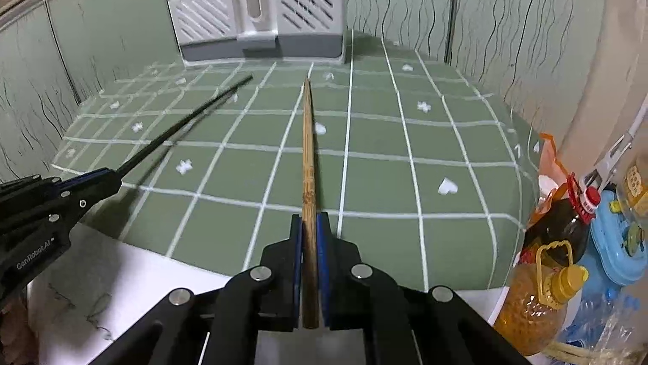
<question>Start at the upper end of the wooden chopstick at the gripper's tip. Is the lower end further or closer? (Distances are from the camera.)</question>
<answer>Closer.</answer>
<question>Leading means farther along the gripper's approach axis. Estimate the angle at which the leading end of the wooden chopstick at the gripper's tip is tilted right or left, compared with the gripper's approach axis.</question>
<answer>0 degrees.</answer>
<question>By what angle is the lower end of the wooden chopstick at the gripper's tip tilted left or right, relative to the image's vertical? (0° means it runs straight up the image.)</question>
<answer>Right by 1 degree.</answer>
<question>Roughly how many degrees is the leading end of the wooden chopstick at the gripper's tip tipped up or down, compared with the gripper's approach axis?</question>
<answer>Up by 24 degrees.</answer>
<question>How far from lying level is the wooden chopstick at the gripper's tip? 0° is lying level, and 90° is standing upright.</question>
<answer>5 degrees.</answer>
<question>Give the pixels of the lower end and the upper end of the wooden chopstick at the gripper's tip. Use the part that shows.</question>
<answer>(311, 328) and (307, 78)</answer>
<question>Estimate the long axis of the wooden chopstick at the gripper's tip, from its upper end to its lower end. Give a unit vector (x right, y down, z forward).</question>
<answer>[0.05, 0.69, -0.72]</answer>
